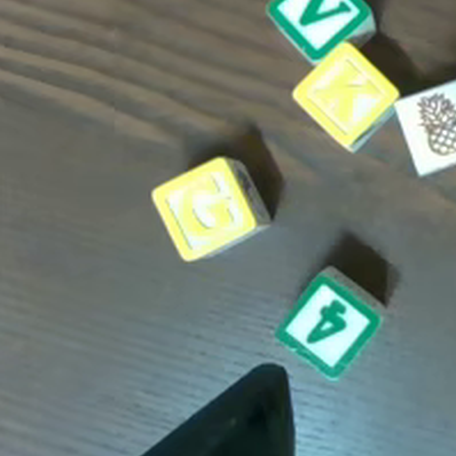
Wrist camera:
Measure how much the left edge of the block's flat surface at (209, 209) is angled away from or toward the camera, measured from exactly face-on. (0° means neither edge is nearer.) 16° away
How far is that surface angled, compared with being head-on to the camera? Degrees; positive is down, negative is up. 1
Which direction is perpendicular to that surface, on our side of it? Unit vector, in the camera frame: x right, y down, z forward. [-0.25, 0.04, -0.97]
